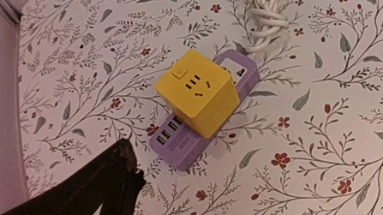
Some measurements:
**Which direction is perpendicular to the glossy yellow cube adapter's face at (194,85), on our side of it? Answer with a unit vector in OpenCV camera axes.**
[-0.27, -0.42, -0.87]

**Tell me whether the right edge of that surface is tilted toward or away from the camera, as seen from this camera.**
toward the camera

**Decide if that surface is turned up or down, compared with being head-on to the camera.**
up

